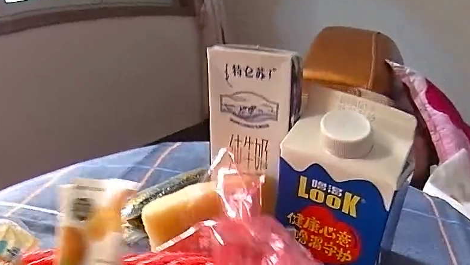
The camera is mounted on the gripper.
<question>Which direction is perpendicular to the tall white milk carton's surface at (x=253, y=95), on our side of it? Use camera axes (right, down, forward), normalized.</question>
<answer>(-0.37, 0.24, -0.90)</answer>
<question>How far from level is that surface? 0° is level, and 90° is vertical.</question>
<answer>89 degrees.</answer>
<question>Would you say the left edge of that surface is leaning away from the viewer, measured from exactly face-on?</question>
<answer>Yes.</answer>
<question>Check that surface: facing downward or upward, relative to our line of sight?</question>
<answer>Down.</answer>
